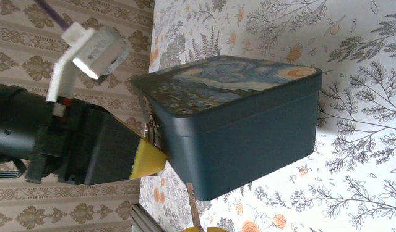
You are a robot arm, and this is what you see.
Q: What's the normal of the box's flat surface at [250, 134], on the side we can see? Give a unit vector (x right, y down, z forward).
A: [0.42, 0.34, -0.84]
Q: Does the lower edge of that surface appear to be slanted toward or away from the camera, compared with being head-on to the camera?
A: Away.
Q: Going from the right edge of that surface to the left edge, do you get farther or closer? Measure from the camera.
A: Closer.
